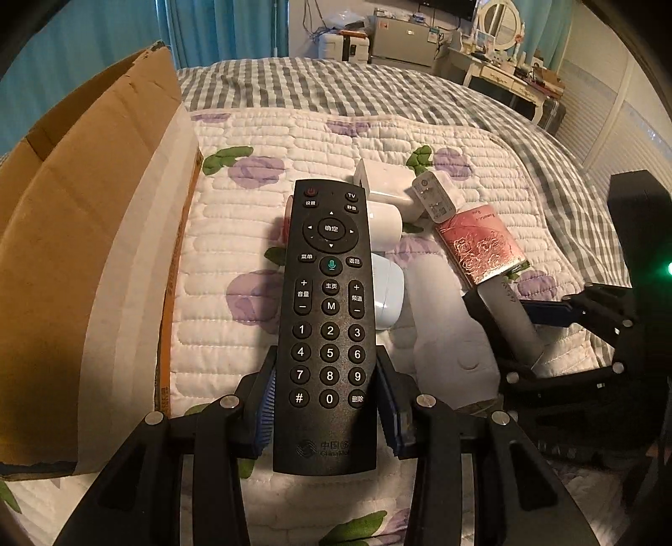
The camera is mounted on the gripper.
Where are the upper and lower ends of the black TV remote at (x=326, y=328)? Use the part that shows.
(x=330, y=178) and (x=322, y=477)
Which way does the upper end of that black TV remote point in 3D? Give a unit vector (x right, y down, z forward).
[0.01, -0.89, 0.46]
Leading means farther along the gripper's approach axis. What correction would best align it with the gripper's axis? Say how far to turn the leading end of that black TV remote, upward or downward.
Turn it 50° down.
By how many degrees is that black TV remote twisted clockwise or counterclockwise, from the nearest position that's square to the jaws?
2° CW.
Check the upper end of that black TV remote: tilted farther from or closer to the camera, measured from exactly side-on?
Farther.
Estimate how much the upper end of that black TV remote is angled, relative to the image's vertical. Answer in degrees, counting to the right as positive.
1
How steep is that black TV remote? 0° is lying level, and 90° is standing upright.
1°.
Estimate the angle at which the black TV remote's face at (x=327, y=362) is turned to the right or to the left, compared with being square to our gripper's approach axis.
9° right.
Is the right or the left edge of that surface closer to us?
Left.
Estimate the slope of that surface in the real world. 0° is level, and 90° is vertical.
3°.
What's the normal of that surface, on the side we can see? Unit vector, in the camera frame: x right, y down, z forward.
[0.17, -0.46, -0.87]
